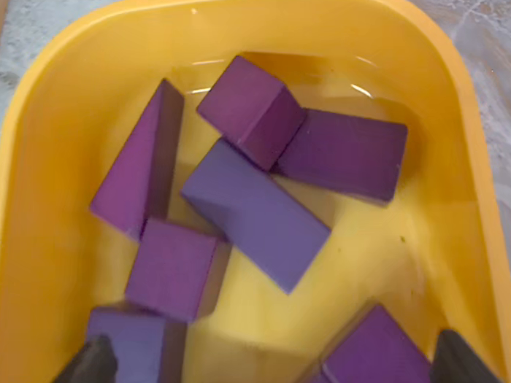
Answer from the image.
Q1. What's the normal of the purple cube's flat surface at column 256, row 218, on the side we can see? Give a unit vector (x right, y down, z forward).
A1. x=-0.15, y=-0.12, z=-0.98

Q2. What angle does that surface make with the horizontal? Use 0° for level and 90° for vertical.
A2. 1°

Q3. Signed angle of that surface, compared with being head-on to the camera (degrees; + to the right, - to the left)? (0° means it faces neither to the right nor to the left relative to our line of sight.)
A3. -9

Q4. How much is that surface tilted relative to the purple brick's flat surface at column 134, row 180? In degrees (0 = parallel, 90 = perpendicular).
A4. 2°

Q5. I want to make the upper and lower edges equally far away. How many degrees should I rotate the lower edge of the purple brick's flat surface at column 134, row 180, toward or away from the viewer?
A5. turn it 9° away from the viewer

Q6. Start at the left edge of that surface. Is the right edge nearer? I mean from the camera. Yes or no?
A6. yes

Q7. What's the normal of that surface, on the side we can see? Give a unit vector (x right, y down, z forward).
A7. x=-0.12, y=-0.12, z=-0.99

